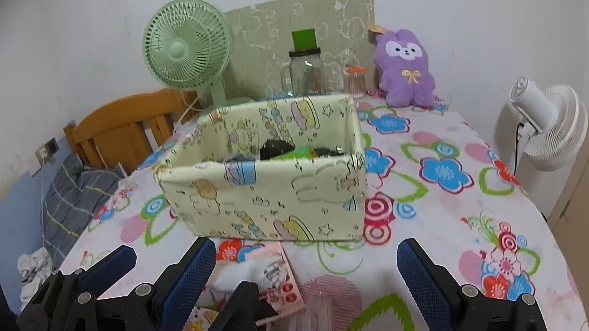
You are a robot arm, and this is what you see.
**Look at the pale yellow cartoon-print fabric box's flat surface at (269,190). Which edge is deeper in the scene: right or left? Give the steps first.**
Normal (right, down, forward): [-0.12, 0.57, -0.81]
Result: Left

